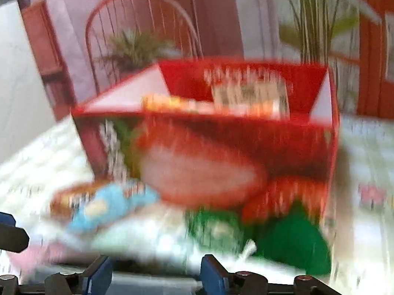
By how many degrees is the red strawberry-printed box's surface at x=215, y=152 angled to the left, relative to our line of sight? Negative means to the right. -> 25
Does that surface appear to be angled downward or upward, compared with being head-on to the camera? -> downward
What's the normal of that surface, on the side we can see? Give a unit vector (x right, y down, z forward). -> (-0.42, 0.48, -0.77)
